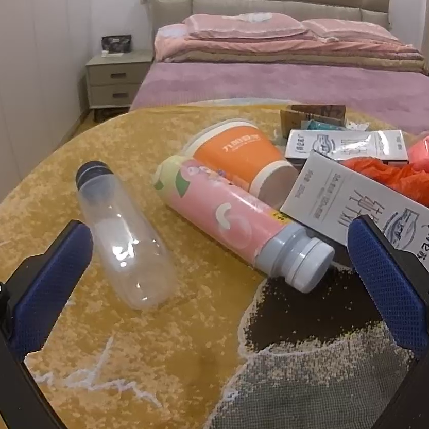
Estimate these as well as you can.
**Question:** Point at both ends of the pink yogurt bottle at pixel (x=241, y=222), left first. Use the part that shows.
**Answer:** (x=160, y=165) and (x=323, y=275)

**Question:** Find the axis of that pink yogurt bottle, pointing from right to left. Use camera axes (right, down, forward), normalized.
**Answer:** x=-0.70, y=-0.51, z=0.50

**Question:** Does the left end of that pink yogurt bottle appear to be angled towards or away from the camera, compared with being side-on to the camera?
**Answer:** Away.

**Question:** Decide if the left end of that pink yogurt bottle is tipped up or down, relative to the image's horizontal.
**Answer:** Up.

